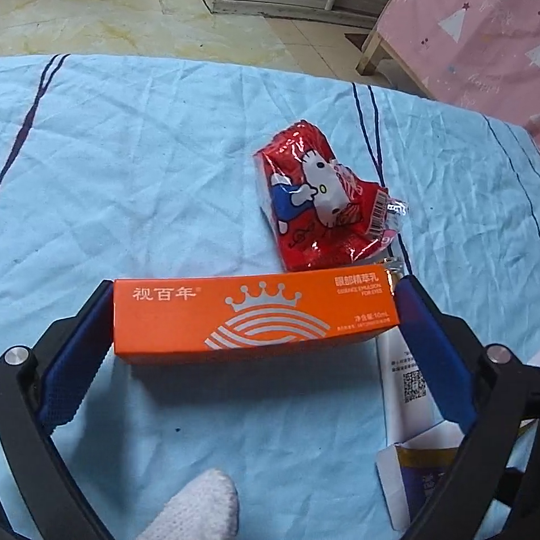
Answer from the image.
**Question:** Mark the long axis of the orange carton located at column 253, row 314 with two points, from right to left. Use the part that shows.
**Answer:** column 395, row 295 and column 111, row 318

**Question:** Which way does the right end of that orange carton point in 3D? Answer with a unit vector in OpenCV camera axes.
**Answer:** [0.97, -0.06, 0.22]

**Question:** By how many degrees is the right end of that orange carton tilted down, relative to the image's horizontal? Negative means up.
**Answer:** -5

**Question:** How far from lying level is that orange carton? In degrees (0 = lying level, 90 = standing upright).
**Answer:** 6°

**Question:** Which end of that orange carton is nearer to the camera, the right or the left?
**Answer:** The left end

